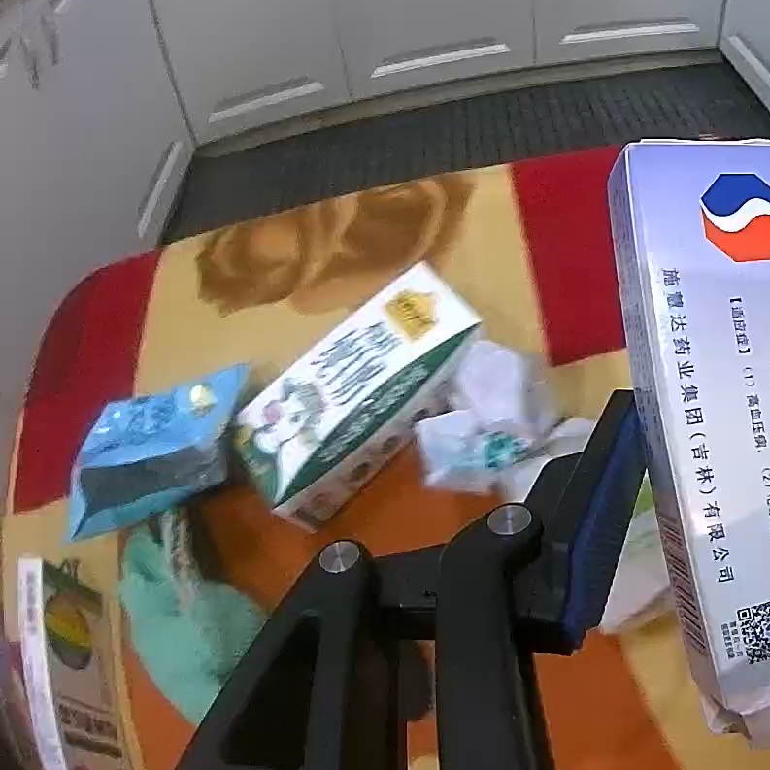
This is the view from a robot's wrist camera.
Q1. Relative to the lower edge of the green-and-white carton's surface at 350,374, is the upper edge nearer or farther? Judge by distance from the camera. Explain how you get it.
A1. Normal (right, down, forward): (-0.35, -0.48, -0.80)
Result: Farther

